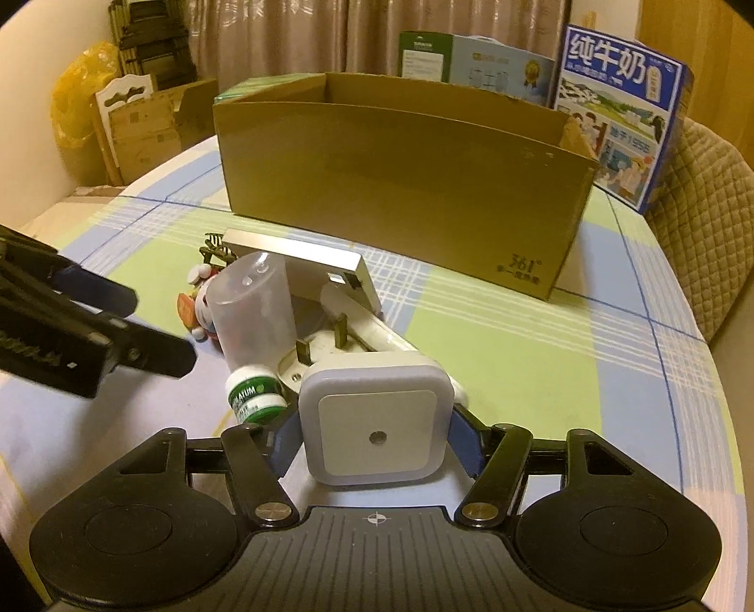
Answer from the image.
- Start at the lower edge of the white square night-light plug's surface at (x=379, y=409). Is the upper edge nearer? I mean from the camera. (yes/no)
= Yes
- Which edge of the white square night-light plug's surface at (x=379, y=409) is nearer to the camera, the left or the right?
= Left
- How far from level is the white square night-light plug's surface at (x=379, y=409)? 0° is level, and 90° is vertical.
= 64°
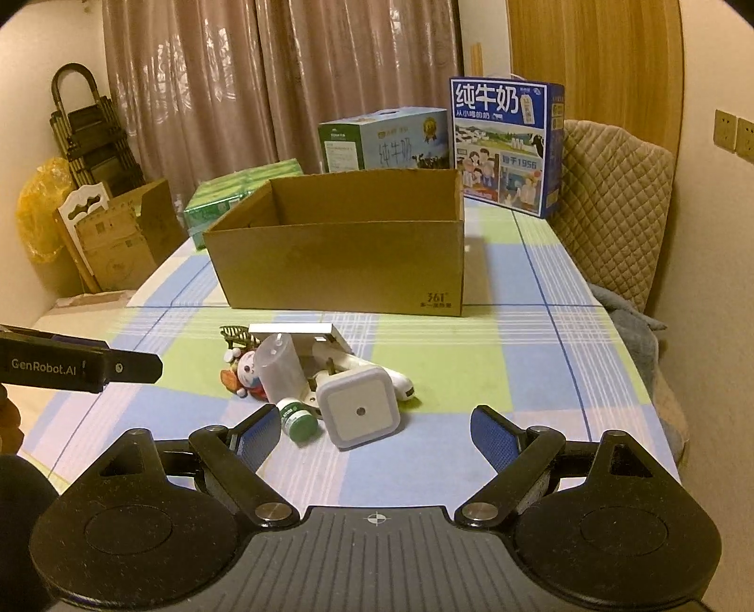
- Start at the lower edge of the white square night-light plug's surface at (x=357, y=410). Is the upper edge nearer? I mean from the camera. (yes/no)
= Yes
